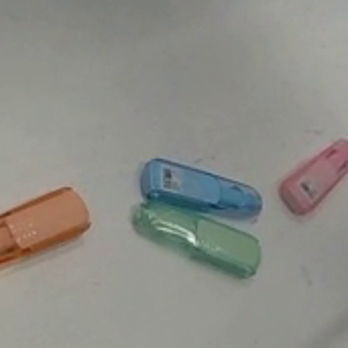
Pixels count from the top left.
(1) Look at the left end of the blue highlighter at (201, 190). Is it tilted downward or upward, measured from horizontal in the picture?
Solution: up
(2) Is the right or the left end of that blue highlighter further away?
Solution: right
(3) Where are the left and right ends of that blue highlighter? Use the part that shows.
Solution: (141, 175) and (262, 205)
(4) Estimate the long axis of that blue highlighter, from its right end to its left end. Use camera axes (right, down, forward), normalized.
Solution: (-0.82, -0.21, -0.53)
